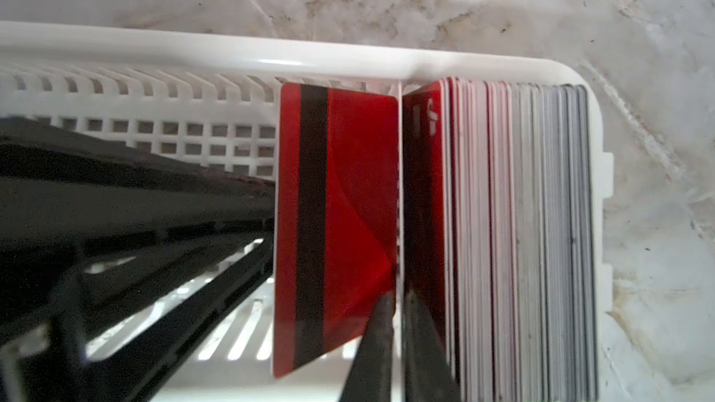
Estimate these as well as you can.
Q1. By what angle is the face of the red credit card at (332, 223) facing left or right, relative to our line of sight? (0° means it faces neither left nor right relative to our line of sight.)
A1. 12° right.

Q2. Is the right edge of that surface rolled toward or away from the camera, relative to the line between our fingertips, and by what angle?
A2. 23° away.

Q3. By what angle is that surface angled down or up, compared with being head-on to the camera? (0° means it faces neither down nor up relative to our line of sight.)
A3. 12° down.

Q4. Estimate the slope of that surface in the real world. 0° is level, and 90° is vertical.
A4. 17°.

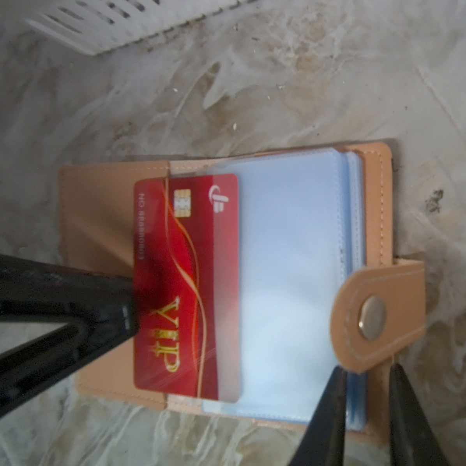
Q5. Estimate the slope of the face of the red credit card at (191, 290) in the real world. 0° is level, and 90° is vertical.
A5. 3°.

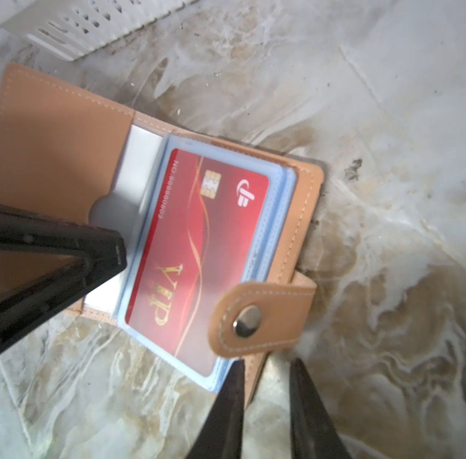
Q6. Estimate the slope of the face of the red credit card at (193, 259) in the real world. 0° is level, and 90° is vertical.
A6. 2°.

